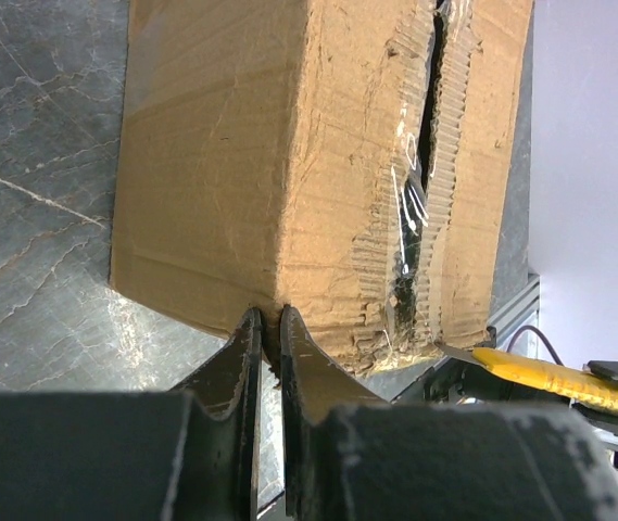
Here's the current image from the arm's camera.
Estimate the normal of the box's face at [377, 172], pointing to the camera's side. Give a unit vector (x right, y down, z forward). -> [0.68, 0.13, -0.73]
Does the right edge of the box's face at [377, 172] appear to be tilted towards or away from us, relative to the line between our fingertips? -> away from us
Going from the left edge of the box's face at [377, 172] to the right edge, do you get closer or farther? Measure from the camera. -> farther
